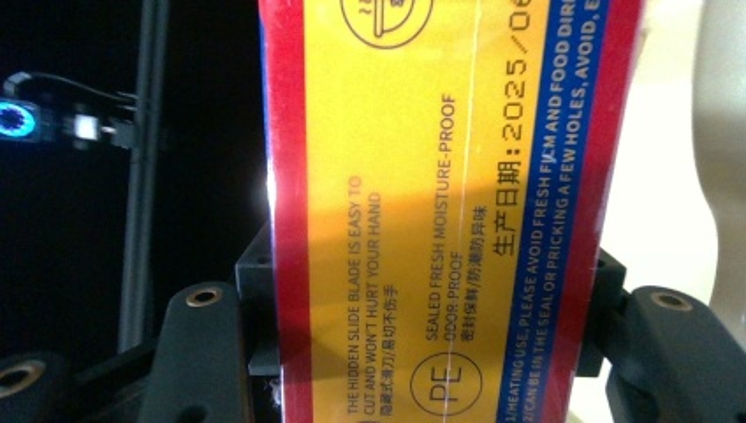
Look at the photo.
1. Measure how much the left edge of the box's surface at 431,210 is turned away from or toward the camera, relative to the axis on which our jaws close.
away by 1°
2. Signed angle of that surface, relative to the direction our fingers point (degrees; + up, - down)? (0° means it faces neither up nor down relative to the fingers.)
0
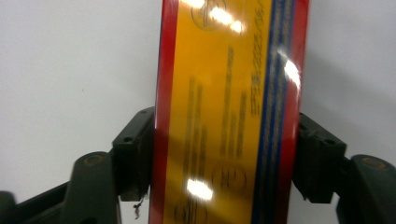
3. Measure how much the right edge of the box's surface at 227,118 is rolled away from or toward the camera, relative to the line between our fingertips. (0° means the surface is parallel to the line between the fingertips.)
toward by 2°
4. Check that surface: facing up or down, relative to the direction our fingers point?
up
